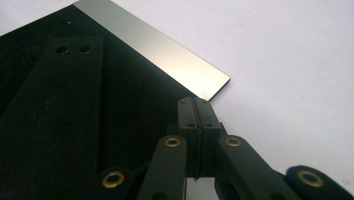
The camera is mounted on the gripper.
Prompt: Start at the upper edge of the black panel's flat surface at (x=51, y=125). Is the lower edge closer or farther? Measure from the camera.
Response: closer

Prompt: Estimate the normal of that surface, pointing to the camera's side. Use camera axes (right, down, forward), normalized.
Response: (0.06, -0.53, -0.85)

